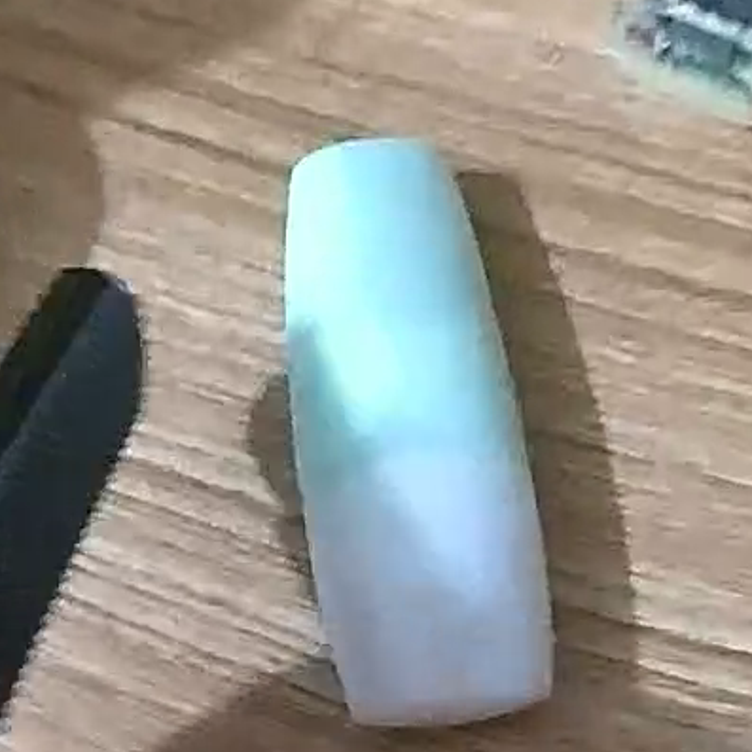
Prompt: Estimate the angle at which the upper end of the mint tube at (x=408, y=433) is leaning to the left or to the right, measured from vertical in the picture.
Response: To the left by 8°

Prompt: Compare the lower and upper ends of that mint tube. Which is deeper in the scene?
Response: The upper end

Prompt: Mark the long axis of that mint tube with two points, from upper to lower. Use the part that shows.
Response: (x=370, y=136) and (x=452, y=726)

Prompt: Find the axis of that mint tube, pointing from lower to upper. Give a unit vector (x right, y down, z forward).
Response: [-0.10, -0.91, 0.41]

